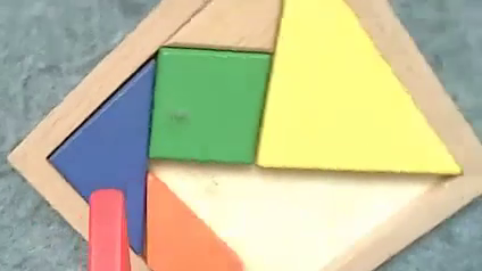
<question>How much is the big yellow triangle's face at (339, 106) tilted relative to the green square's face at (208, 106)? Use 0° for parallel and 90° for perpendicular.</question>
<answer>2°.</answer>
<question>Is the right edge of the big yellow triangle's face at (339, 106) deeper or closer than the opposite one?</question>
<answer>Deeper.</answer>
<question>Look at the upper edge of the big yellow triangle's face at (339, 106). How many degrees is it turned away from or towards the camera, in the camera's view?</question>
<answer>7° towards.</answer>
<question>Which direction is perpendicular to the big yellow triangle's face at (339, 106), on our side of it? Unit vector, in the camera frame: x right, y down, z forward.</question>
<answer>(0.20, 0.15, -0.97)</answer>
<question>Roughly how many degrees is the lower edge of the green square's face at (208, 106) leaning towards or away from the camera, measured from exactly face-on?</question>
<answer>6° away.</answer>
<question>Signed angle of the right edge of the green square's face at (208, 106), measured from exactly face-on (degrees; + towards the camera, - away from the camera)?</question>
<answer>-7</answer>
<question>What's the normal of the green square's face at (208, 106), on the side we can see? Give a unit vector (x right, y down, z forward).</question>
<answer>(0.17, 0.16, -0.97)</answer>
